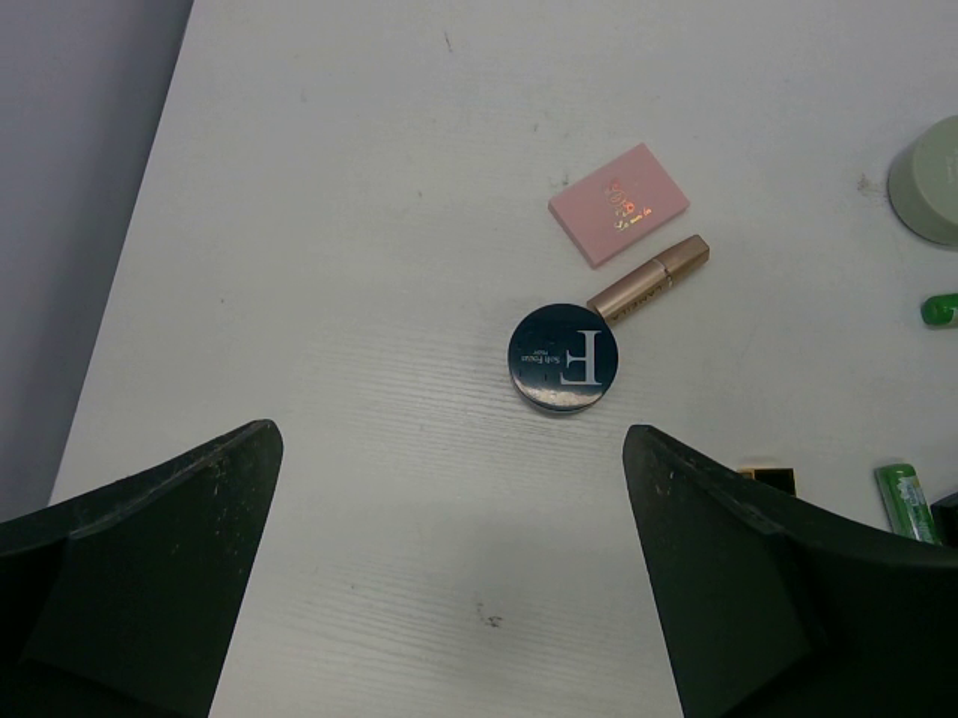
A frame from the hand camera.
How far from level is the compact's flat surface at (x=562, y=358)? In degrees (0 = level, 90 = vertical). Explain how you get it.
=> Normal (right, down, forward): x=-0.05, y=-0.17, z=-0.98
Up: x=-0.05, y=-0.20, z=-0.98
Result: 2°
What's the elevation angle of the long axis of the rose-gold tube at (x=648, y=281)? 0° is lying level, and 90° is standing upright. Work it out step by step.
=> Ends: right (x=705, y=243); left (x=595, y=317)
Axis, left to right (right, down, forward): x=0.83, y=-0.55, z=0.04
Up: x=-0.05, y=-0.20, z=-0.98
Result: 1°
